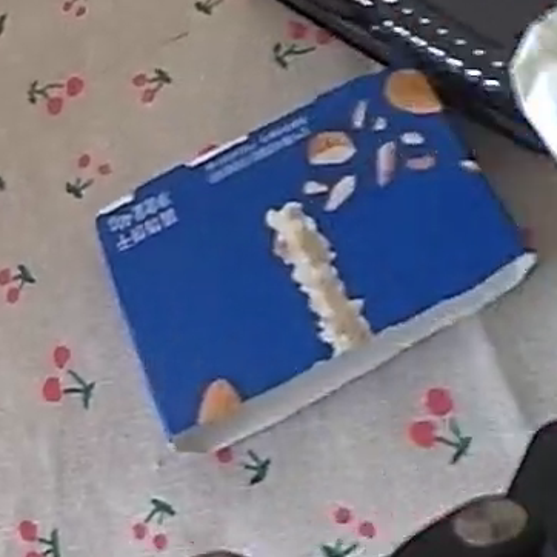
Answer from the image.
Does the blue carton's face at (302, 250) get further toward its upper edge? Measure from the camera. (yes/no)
Yes
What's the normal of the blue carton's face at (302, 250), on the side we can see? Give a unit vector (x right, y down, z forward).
[-0.25, -0.34, -0.91]
